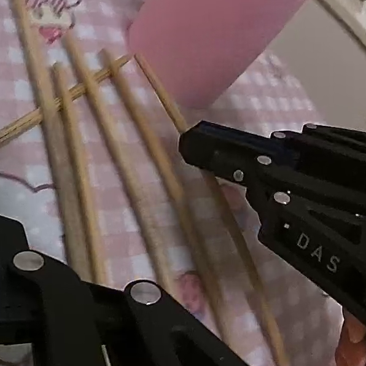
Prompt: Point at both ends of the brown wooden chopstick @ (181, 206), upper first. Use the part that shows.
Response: (114, 71) and (230, 346)

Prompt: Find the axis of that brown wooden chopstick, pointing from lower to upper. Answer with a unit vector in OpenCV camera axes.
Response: x=-0.45, y=-0.89, z=0.07

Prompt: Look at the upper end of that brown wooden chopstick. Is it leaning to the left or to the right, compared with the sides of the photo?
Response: To the left.

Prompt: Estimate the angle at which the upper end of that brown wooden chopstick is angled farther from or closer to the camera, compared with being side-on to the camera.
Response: Farther from the camera by 1 degree.

